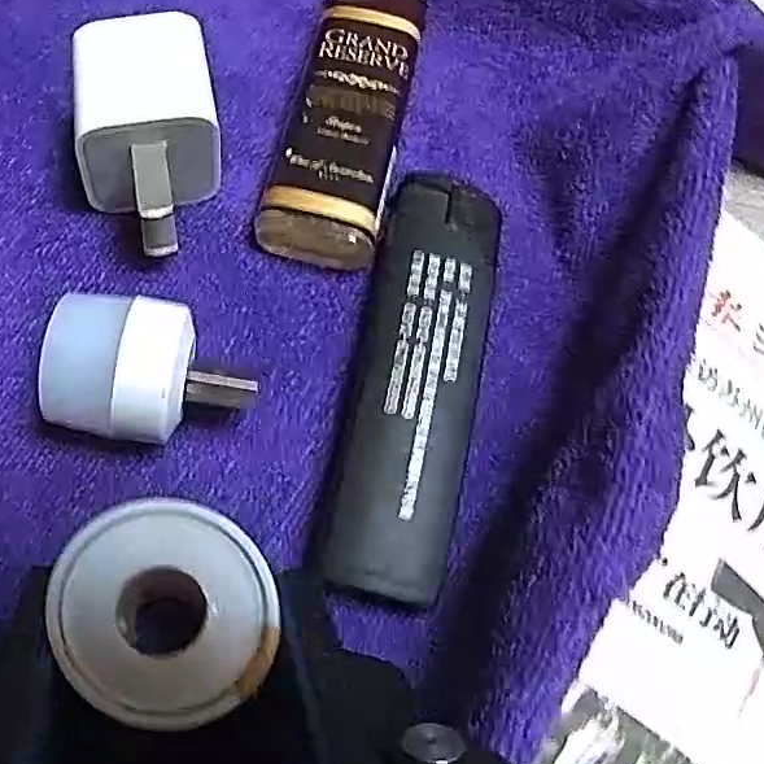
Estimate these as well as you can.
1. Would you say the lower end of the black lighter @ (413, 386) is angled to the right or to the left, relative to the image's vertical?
Left.
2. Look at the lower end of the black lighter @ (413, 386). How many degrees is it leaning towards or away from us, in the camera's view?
25 deg towards.
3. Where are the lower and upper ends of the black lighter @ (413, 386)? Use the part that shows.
(371, 597) and (443, 175)
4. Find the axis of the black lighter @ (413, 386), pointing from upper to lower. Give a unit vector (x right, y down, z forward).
(-0.17, 0.90, -0.39)
